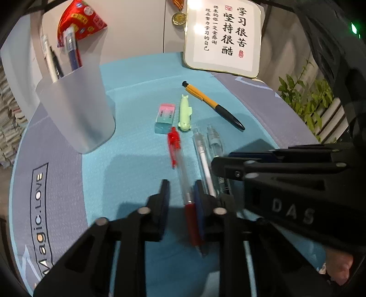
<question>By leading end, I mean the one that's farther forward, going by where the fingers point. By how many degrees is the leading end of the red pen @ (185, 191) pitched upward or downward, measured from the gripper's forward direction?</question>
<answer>up by 37°</answer>
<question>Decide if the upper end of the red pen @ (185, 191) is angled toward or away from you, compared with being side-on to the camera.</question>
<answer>away</answer>
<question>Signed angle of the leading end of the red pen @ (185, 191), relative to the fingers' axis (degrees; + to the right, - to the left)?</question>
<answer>-14</answer>
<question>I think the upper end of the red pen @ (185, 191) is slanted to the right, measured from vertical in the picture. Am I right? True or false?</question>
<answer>false</answer>
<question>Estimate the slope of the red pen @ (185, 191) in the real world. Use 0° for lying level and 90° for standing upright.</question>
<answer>4°</answer>
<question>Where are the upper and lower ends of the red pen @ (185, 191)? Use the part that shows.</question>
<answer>(172, 127) and (200, 255)</answer>
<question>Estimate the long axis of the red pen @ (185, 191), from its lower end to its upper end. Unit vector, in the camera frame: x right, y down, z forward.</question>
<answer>x=-0.19, y=-0.78, z=0.60</answer>
